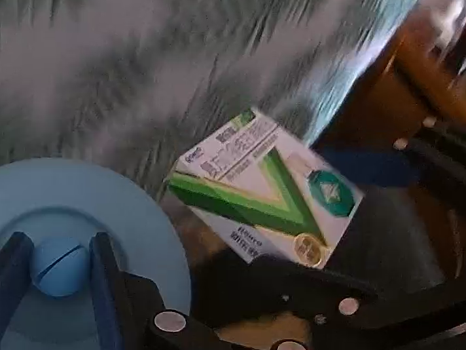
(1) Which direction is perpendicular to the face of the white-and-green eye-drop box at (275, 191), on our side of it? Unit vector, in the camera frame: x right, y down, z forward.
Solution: x=0.30, y=-0.61, z=-0.73
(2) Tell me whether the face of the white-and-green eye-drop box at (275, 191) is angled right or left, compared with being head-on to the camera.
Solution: Right.
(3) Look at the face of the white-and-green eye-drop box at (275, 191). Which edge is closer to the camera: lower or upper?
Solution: The lower edge.
